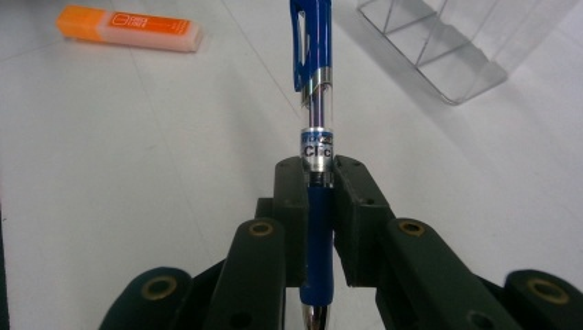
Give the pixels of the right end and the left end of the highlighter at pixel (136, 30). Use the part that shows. (201, 35) and (56, 24)
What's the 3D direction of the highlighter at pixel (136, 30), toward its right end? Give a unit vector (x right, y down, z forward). (0.99, 0.11, -0.06)
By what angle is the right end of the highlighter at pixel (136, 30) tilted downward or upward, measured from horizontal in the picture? down by 4 deg
